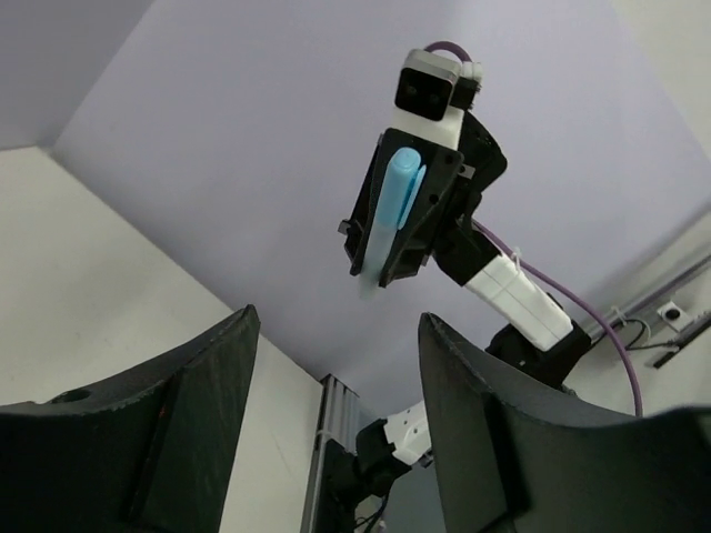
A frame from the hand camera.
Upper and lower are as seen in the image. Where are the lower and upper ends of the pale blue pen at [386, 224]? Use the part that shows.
[360, 296] and [414, 149]

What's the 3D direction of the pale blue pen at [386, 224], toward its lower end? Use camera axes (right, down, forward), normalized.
x=-0.22, y=0.66, z=0.72

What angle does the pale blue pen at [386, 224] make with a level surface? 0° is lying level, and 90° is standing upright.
51 deg

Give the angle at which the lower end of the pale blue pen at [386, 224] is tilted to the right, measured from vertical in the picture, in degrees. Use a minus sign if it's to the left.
-20

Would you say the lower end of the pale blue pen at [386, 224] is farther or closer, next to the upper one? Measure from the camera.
farther

